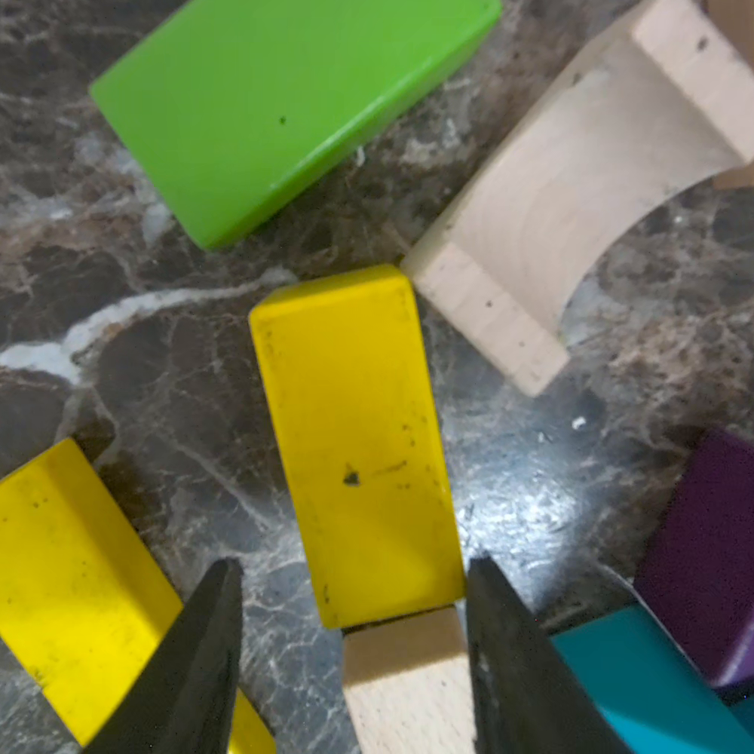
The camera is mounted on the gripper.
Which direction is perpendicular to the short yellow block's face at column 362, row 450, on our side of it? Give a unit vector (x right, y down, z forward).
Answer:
x=0.05, y=0.28, z=-0.96
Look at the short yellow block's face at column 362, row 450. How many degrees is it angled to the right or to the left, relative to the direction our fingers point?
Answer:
0°.
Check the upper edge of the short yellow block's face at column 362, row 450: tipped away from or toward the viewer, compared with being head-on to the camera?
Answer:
Toward the viewer.
